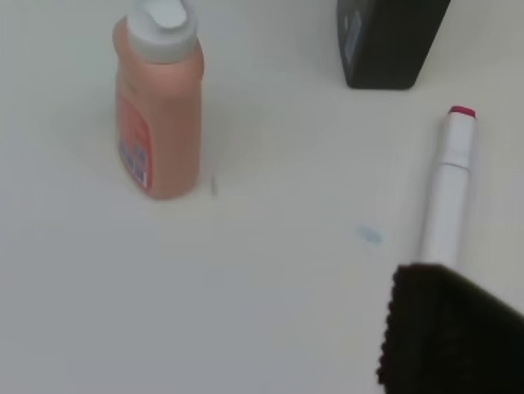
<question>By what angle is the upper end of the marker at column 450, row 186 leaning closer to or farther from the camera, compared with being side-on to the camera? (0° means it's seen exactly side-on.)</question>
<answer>Farther by 32°</answer>
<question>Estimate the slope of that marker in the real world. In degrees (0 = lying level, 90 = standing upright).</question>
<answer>1°</answer>
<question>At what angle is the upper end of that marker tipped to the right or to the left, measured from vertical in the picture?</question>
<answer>Right by 9°</answer>
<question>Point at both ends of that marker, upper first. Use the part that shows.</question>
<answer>column 463, row 106 and column 437, row 265</answer>
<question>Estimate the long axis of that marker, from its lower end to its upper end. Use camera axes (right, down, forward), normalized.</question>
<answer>[0.25, -0.84, 0.48]</answer>
